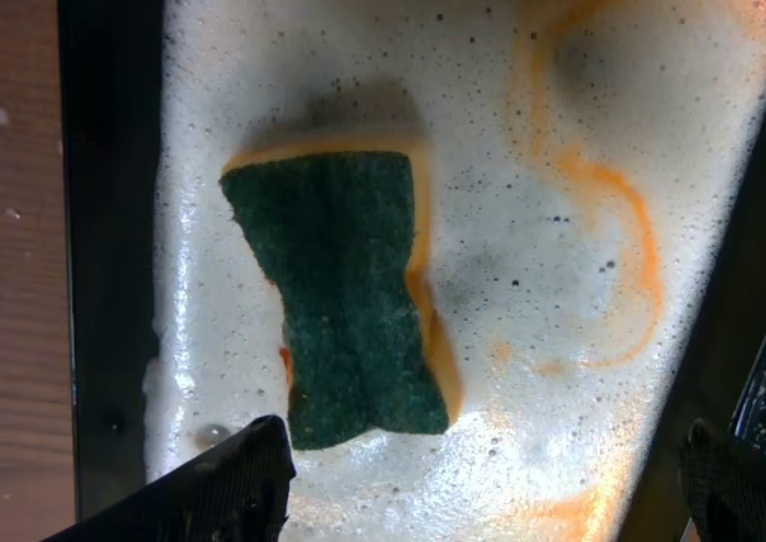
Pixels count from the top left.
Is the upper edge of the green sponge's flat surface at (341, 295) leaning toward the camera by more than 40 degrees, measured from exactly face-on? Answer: no
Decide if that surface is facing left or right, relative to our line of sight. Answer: left
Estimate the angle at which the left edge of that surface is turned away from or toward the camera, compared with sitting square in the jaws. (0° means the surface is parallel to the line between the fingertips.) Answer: 7 degrees toward
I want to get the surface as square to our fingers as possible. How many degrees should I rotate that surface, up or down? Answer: turn it 14 degrees down
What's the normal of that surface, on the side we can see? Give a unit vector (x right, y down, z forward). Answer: (-0.09, 0.21, -0.97)
